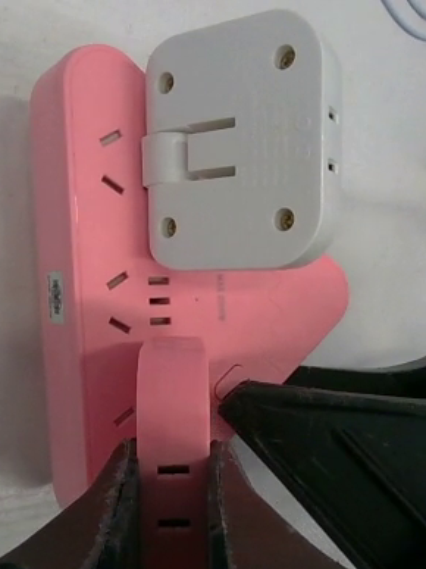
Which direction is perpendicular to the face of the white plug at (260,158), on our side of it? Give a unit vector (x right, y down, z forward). (-0.53, 0.03, -0.85)
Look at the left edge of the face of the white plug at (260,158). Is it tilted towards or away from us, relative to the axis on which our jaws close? Away
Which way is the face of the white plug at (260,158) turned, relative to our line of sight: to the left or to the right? Left
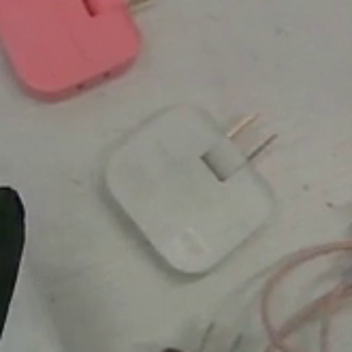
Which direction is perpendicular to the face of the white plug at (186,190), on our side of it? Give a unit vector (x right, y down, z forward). (0.10, -0.24, -0.97)
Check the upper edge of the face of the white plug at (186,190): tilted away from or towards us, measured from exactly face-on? Away
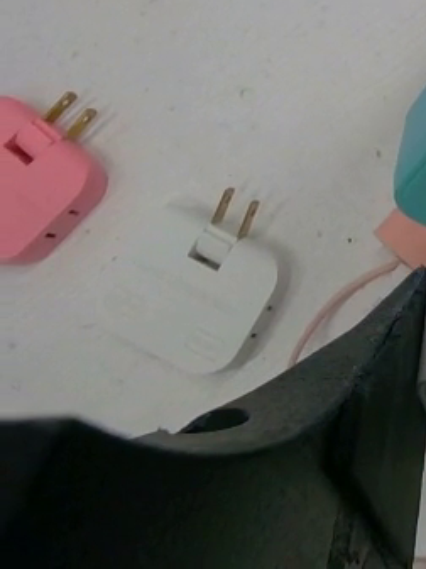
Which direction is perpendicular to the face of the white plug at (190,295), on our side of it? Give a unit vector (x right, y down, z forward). (-0.37, -0.10, -0.92)
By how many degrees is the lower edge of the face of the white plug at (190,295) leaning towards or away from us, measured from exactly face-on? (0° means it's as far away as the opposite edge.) 6° towards
